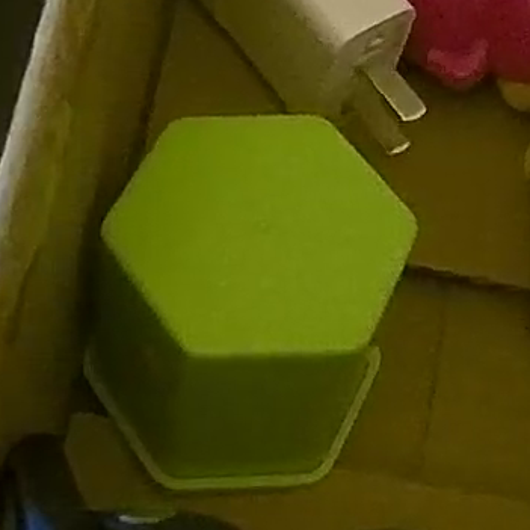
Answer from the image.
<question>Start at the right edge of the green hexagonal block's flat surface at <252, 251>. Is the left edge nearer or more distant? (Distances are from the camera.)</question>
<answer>Nearer</answer>
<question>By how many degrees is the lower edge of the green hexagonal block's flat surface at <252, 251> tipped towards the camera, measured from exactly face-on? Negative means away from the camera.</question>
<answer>27</answer>
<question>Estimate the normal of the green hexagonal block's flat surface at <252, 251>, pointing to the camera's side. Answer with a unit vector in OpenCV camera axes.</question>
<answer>(0.19, -0.43, -0.88)</answer>
